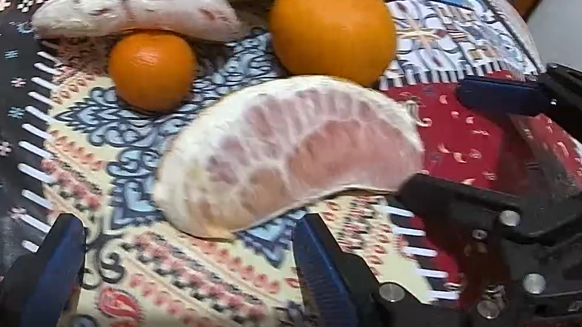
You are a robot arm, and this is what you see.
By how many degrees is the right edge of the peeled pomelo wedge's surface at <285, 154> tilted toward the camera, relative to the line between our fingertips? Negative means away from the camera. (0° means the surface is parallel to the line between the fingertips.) -6
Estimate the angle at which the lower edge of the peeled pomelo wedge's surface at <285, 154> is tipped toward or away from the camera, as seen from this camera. 12 deg toward the camera
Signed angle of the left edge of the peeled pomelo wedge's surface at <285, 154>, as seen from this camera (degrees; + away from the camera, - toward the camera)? -21
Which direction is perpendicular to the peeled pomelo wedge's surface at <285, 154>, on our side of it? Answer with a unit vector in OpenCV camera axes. [0.37, -0.17, -0.91]
